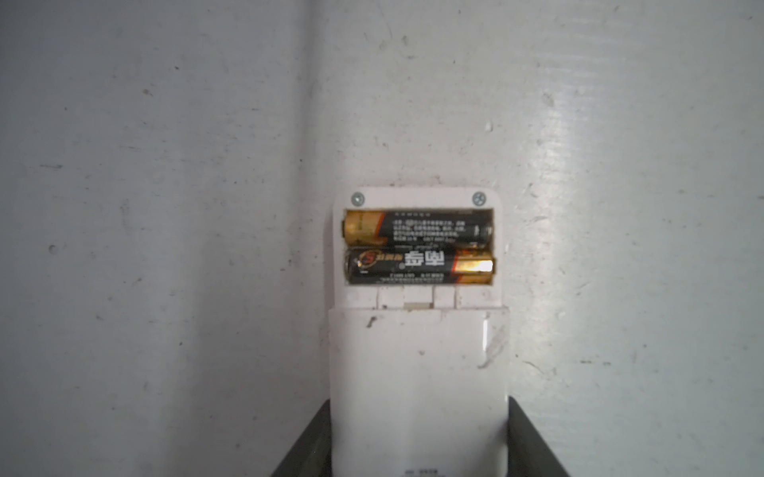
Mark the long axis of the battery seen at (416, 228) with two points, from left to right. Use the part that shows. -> (342, 229) and (492, 228)
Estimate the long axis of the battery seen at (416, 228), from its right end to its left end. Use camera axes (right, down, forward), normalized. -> (-1.00, 0.02, -0.05)
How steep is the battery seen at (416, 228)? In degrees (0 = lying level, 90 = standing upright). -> 11°
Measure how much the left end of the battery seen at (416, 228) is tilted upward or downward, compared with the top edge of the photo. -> 0°
